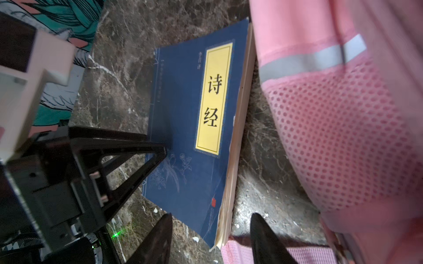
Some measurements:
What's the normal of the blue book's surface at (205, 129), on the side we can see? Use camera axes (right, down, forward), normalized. x=-0.59, y=-0.03, z=-0.80
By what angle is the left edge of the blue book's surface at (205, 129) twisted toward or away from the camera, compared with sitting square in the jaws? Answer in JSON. {"direction": "away", "degrees": 38}
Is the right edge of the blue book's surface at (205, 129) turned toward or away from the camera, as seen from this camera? toward
